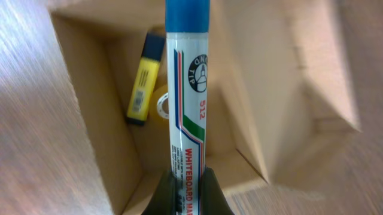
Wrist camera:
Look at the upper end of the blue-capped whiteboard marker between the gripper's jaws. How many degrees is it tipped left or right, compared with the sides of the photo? 0°.
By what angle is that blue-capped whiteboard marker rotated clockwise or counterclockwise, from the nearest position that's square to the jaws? 0°.
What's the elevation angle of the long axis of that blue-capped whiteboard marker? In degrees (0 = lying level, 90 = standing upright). 14°.
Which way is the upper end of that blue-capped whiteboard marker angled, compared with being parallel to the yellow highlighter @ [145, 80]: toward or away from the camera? Toward the camera.
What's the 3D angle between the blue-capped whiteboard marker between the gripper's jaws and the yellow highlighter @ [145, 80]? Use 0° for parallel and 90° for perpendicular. 20°.
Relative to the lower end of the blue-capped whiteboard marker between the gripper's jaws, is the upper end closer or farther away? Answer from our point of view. Closer.
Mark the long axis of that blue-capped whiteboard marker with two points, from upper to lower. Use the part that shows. [187, 0] and [187, 214]
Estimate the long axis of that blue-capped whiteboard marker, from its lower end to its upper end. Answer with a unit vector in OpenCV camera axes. x=0.00, y=-0.95, z=-0.30
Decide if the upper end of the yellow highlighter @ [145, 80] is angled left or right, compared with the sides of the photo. Right.
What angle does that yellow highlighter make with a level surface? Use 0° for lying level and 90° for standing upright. 0°.
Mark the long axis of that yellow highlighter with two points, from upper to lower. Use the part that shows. [157, 35] and [134, 124]
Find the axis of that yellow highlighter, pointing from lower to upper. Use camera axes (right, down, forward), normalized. x=0.26, y=-0.96, z=-0.07
